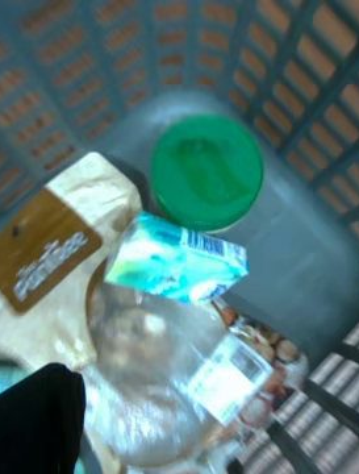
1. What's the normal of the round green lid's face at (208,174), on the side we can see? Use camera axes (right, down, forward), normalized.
[0.01, -0.15, -0.99]
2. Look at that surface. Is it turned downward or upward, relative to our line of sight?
up
